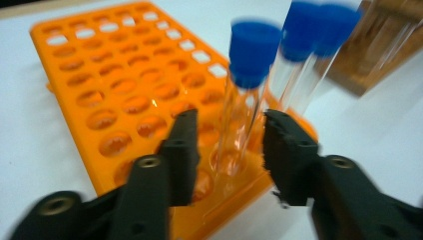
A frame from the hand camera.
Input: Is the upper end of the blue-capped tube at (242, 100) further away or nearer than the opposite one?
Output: Nearer
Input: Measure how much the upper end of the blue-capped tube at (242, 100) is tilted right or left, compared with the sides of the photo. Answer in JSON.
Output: {"direction": "right", "degrees": 13}
